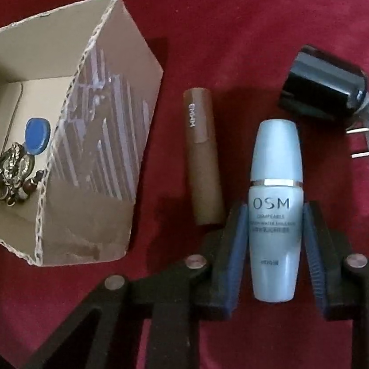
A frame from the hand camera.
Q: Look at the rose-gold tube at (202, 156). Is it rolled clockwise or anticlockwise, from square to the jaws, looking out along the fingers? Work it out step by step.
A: Ends: upper (197, 87); lower (210, 225)
Axis, lower to upper (right, down, forward): (-0.09, -0.99, 0.10)
Fingers: (0.31, -0.41, 0.86)
Result: anticlockwise
